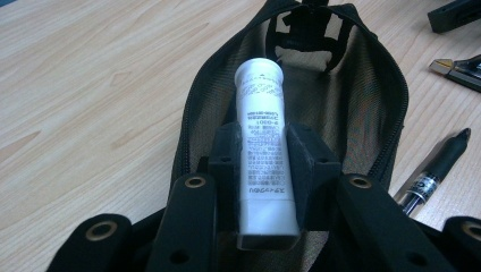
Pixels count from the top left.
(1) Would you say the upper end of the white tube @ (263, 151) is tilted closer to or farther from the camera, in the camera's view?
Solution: Farther.
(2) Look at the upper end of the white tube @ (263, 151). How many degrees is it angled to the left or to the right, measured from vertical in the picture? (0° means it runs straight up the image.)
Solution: Left by 4 degrees.
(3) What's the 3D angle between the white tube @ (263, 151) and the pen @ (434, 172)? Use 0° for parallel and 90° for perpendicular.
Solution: 49 degrees.
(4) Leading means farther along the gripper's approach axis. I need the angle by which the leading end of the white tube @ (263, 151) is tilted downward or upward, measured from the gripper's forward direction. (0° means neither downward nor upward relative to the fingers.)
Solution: Up by 47 degrees.
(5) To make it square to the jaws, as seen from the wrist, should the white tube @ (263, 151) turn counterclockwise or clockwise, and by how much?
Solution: Turn it CW by 2 degrees.
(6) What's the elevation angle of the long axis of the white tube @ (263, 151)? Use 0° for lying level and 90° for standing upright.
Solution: 4 degrees.
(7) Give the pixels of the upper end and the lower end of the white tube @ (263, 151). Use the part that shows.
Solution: (256, 58) and (271, 249)
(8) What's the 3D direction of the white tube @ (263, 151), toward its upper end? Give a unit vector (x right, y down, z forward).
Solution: [-0.03, -0.90, 0.44]
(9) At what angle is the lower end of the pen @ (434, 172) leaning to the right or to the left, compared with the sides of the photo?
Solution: Left by 38 degrees.
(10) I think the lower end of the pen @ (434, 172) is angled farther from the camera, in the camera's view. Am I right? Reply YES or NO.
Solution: NO
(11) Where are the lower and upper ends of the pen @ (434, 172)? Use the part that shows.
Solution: (403, 212) and (469, 128)
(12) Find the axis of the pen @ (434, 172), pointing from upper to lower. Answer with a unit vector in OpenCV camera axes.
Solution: [-0.74, 0.62, -0.28]
